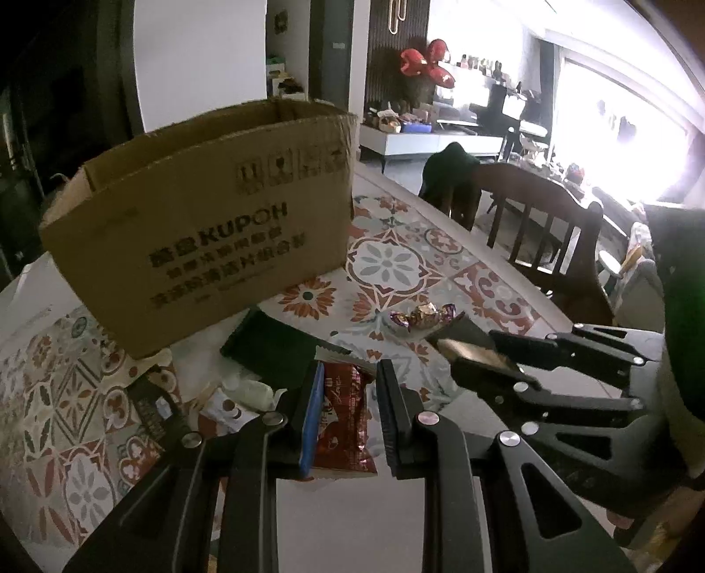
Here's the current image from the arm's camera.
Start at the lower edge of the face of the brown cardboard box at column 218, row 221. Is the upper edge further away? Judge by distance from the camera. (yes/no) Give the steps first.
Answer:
Normal (right, down, forward): (0.57, 0.64, -0.51)
Result: No.
